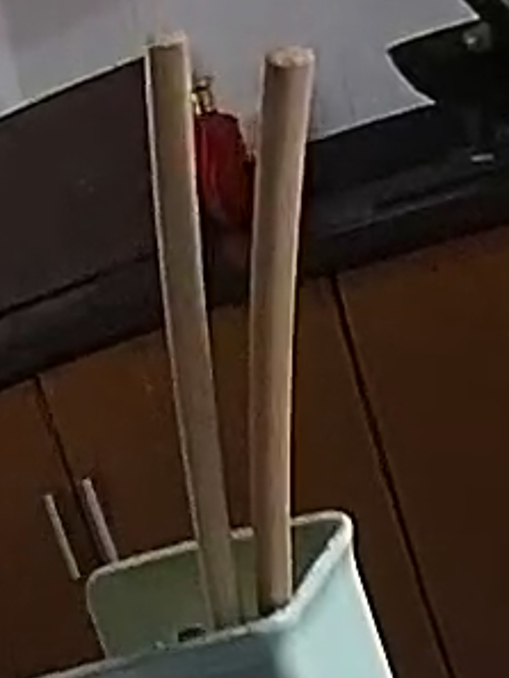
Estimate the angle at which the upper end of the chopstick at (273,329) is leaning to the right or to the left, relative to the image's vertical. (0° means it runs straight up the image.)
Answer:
2° to the right
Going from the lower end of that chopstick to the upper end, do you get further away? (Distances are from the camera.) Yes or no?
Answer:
no
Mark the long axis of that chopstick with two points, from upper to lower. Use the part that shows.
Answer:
(292,49) and (273,611)
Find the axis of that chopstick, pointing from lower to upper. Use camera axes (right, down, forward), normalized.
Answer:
x=-0.01, y=-0.88, z=-0.48
